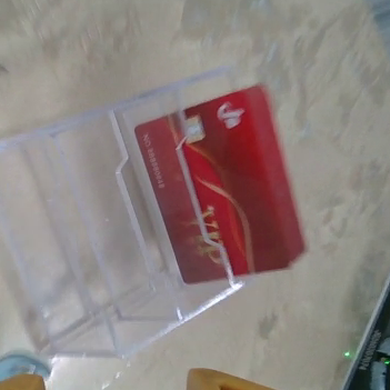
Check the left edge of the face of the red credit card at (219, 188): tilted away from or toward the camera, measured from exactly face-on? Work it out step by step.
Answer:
Normal (right, down, forward): (-0.19, 0.22, -0.96)
Result: away from the camera
